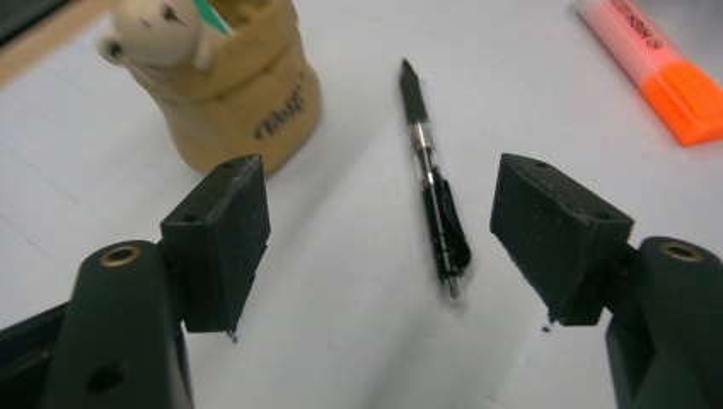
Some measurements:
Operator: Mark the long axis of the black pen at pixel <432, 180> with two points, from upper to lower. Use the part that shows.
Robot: <402, 61> and <461, 298>
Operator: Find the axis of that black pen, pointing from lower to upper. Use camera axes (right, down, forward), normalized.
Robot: x=-0.11, y=-0.87, z=0.49
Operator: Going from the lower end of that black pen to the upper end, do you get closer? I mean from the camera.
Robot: no
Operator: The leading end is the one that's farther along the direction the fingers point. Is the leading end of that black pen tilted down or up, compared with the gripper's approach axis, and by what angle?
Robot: 43° up
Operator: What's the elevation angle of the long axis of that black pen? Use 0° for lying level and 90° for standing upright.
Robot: 2°
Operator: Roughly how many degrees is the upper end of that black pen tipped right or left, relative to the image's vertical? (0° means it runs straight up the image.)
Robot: 14° left
